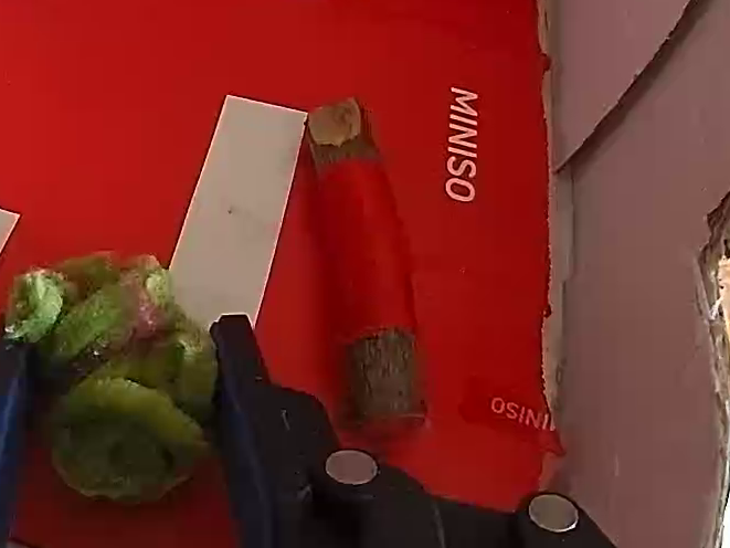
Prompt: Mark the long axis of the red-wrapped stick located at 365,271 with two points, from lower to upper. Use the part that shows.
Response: 388,441 and 332,101

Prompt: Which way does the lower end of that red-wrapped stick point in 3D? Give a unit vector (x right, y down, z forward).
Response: x=0.16, y=0.88, z=-0.46

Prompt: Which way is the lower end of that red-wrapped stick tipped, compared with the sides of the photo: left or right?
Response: right

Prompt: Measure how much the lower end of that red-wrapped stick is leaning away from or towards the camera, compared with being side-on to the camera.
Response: 29 degrees towards the camera

